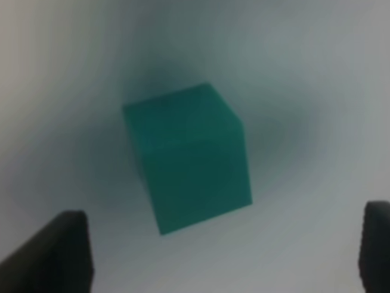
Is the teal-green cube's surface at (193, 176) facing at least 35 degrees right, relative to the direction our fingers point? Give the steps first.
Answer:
Normal (right, down, forward): x=0.35, y=0.47, z=-0.81
Fingers: x=-0.01, y=-0.45, z=0.89
Result: No
